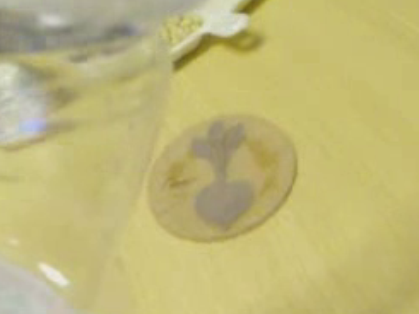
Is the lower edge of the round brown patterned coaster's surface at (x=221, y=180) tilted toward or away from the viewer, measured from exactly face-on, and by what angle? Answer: Toward by 40°
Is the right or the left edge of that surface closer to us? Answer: Right
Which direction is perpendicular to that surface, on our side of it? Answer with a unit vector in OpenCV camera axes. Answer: x=-0.27, y=-0.65, z=-0.71
